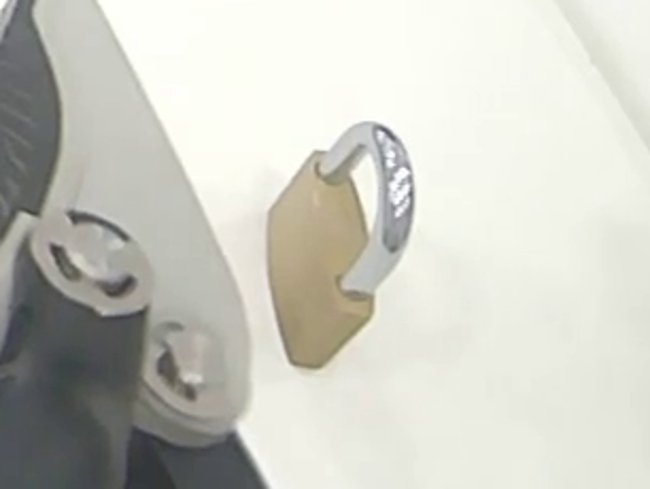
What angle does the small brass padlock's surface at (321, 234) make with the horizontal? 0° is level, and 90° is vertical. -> 86°
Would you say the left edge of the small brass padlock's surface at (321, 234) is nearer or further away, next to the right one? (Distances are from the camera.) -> Further away
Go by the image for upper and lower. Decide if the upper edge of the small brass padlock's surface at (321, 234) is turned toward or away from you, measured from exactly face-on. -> Away
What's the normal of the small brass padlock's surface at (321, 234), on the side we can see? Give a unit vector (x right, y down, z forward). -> (-0.90, -0.10, -0.43)
